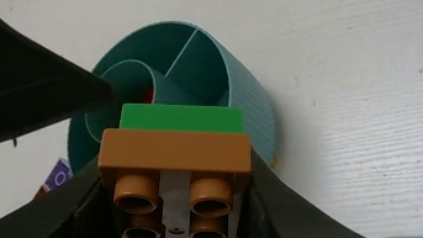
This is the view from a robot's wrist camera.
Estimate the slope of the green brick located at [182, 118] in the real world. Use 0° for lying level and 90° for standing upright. 34 deg.
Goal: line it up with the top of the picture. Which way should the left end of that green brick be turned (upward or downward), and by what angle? Turn it down by 3 deg.
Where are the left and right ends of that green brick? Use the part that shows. [120, 115] and [242, 121]
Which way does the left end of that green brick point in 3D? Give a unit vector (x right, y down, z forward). [-1.00, -0.05, -0.04]
